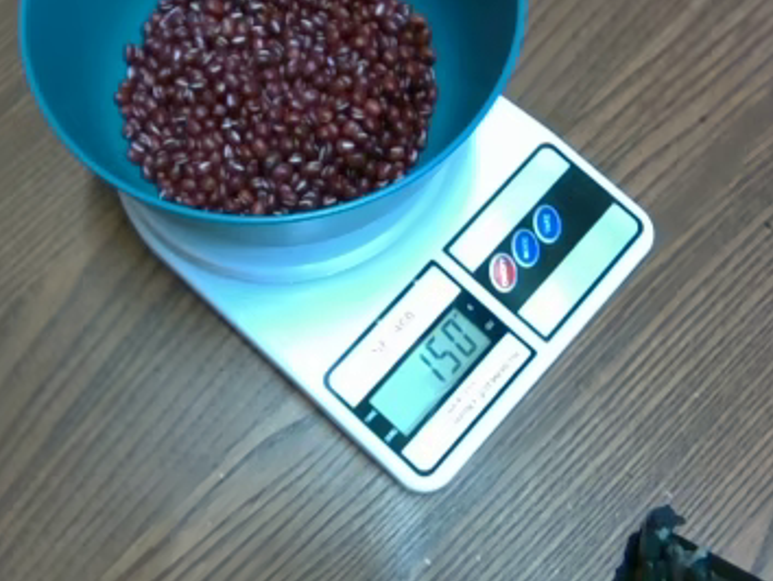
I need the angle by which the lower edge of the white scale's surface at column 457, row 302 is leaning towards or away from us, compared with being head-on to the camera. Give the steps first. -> Normal (right, down, forward): (0.14, -0.24, -0.96)
Result: 14° towards.
